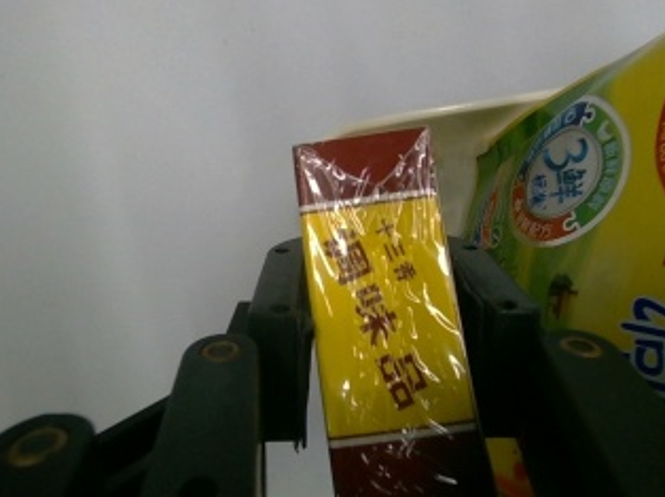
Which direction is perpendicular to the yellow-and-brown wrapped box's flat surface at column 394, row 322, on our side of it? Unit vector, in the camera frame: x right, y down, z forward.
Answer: x=-0.06, y=-0.17, z=-0.98
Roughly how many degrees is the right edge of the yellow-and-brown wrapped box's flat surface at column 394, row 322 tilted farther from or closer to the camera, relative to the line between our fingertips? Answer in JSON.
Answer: {"direction": "closer", "degrees": 4}
